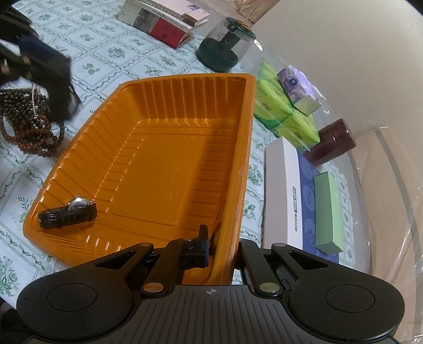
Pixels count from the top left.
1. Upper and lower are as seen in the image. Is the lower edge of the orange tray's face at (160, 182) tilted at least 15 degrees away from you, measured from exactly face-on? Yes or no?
no
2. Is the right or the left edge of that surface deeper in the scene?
left
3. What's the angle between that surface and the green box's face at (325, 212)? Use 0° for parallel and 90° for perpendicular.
43 degrees
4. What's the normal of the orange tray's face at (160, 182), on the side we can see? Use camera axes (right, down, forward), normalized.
x=-0.08, y=-0.59, z=-0.81
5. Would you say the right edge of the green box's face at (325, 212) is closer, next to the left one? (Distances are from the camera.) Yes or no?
yes
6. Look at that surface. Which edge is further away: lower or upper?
upper
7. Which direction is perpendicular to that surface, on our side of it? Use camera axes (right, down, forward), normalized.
x=-0.71, y=-0.56, z=-0.43
